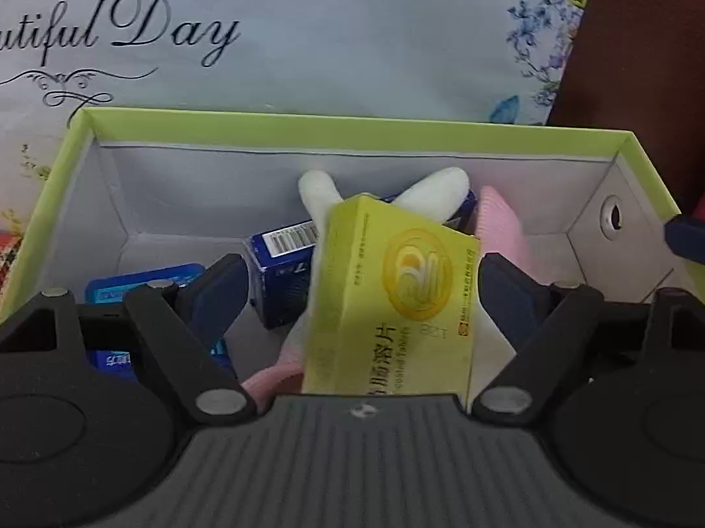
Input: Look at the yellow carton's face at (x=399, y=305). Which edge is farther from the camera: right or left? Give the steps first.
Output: Normal (right, down, forward): x=0.48, y=-0.15, z=-0.87
Result: right
